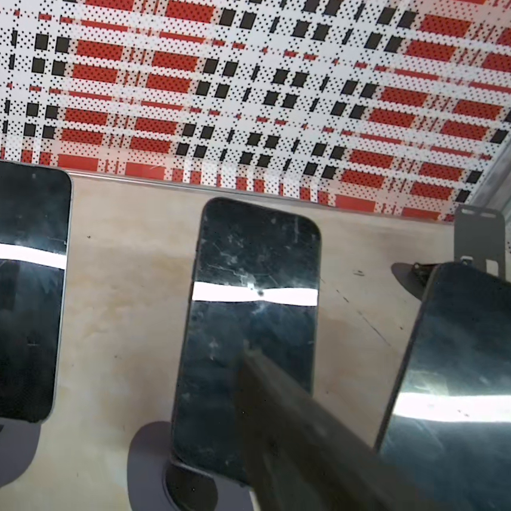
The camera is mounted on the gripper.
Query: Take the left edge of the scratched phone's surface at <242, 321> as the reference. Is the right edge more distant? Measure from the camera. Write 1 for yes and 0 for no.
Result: 1
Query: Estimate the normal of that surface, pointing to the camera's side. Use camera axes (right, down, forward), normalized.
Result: [0.37, -0.11, -0.92]
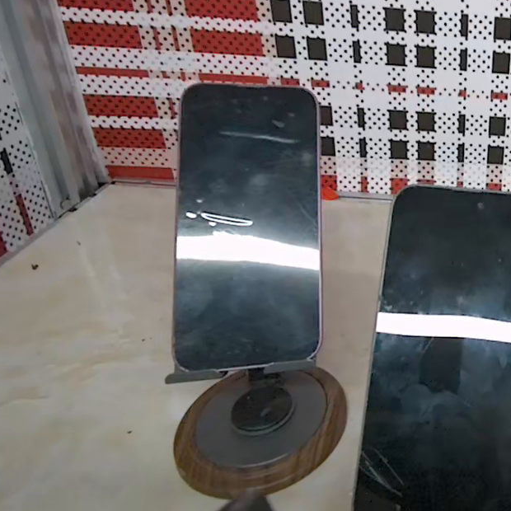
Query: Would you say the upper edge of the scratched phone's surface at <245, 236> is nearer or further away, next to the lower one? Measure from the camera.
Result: Further away
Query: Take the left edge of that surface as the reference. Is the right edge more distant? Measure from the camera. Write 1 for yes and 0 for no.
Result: 0
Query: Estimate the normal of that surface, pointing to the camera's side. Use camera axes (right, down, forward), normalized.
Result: [-0.18, -0.11, -0.98]
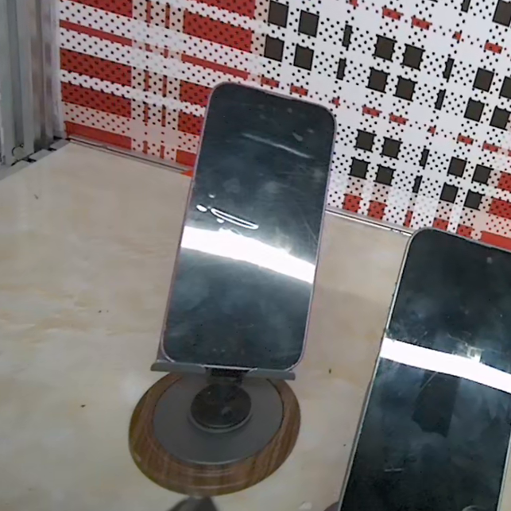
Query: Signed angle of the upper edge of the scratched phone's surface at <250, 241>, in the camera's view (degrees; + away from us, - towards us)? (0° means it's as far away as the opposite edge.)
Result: 7
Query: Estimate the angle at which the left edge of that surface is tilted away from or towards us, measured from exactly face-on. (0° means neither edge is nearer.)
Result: 1 degree towards
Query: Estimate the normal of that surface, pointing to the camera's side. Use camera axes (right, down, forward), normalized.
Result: [0.02, -0.09, -1.00]
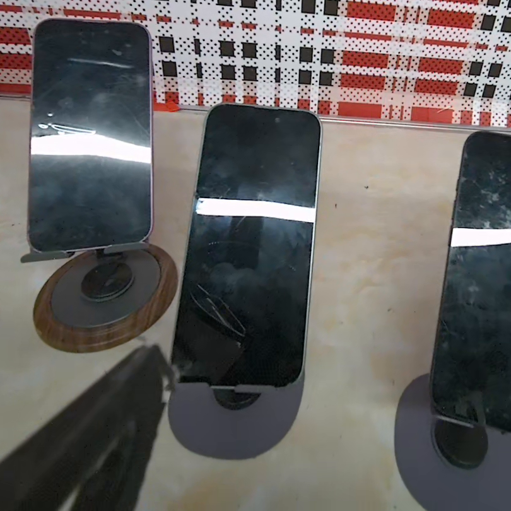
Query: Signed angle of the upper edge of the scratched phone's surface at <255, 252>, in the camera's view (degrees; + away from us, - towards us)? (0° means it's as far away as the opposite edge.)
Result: -1
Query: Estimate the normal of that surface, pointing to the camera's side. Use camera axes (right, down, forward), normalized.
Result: [-0.13, 0.02, -0.99]
